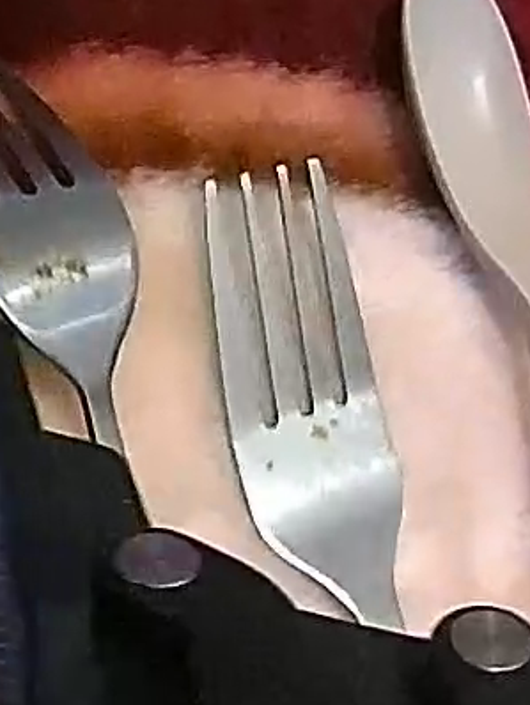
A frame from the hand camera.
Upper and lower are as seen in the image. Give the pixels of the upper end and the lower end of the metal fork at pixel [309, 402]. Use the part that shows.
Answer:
[248, 167] and [358, 639]
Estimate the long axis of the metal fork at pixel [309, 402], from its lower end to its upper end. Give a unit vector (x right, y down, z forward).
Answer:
x=-0.25, y=-0.96, z=0.15
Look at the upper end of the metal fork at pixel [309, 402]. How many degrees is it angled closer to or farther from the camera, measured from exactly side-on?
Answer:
Farther by 5 degrees
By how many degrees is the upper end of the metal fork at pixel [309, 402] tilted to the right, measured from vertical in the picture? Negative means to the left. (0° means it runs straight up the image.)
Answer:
-13
